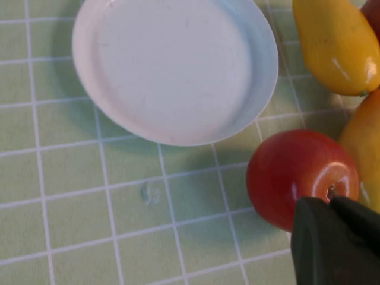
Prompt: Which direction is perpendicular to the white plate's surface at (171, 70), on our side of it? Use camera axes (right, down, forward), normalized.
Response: [0.19, -0.34, -0.92]

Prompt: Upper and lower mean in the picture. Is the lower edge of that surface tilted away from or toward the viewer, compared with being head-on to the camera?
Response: toward the viewer

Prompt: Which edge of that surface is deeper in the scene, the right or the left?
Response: the right edge

